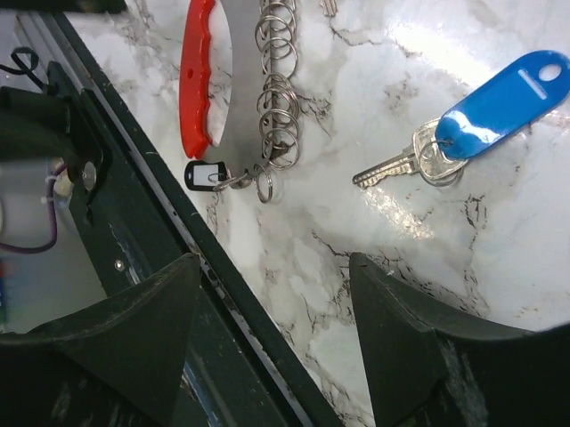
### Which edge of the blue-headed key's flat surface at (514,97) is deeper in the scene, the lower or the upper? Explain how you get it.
Normal (right, down, forward): [-0.56, -0.09, -0.82]
Result: upper

